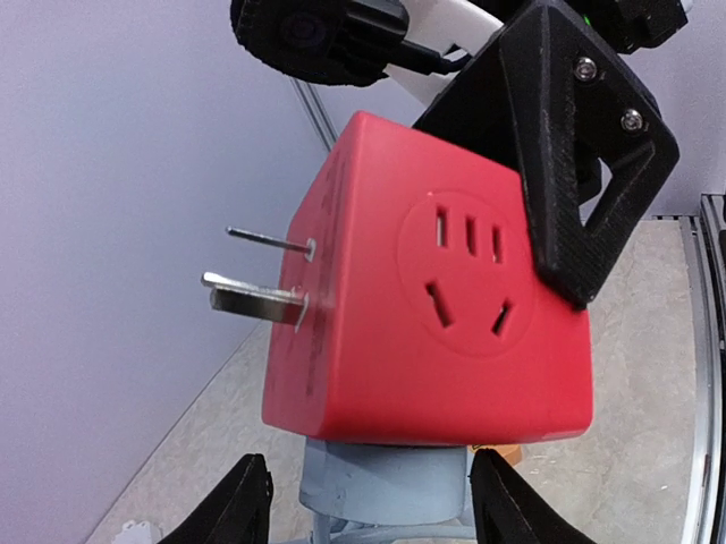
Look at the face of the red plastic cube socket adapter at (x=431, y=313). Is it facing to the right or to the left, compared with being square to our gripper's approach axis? Right
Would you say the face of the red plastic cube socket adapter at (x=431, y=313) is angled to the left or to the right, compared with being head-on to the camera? Right
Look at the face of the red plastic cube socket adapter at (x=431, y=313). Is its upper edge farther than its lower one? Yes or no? Yes
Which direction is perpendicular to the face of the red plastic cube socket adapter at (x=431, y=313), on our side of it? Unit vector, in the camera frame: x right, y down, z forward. x=0.29, y=-0.25, z=-0.92
